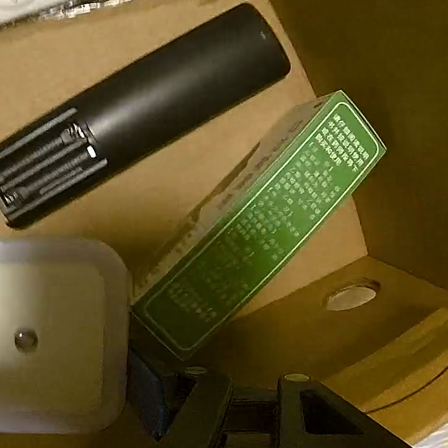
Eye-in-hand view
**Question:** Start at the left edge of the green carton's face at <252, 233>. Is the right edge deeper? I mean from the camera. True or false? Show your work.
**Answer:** Normal (right, down, forward): (0.22, 0.10, -0.97)
Result: True.

